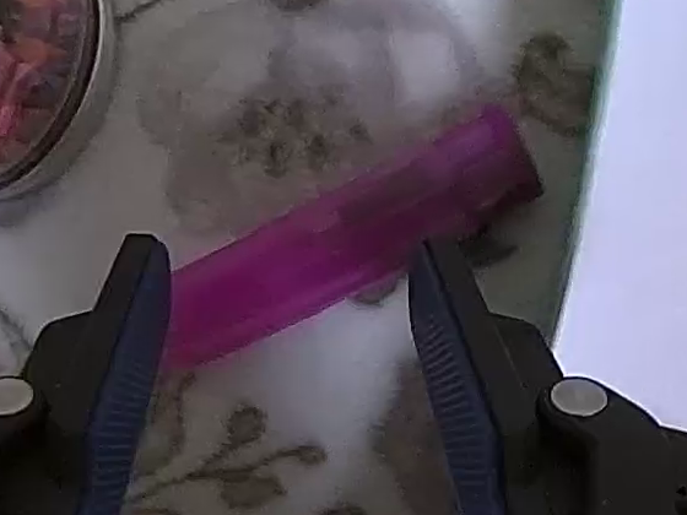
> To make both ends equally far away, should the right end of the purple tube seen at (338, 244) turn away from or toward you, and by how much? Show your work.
Ends: right (524, 135); left (147, 343)
Axis, left to right (right, down, forward): [0.87, -0.48, -0.10]
Result: Turn it away from me by 6 degrees.
